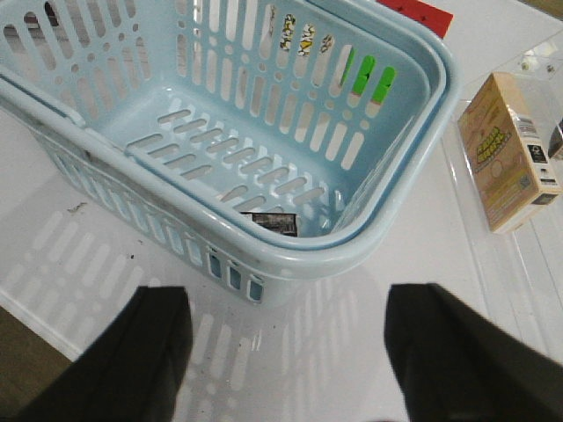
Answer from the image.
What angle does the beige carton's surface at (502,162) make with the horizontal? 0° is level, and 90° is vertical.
90 deg

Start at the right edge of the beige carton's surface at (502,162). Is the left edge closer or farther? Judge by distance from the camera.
Farther

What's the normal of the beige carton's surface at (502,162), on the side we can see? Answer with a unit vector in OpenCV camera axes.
(-0.99, -0.05, -0.14)

